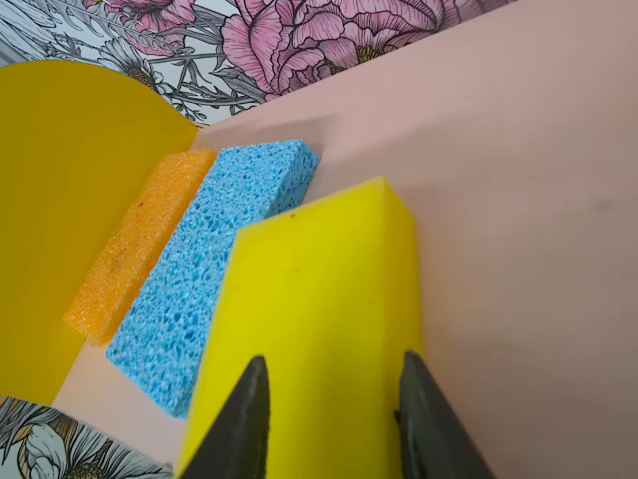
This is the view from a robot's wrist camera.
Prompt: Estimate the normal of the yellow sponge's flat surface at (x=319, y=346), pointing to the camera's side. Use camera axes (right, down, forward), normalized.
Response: [-0.57, -0.45, -0.69]

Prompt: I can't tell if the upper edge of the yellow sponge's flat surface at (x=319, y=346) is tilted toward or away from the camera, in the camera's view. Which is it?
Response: Away from the camera.

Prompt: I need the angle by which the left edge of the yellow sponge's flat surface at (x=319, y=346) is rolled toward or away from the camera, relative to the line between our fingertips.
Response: 33 degrees away from the camera.

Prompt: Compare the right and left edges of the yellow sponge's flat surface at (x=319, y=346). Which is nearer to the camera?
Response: The right edge.

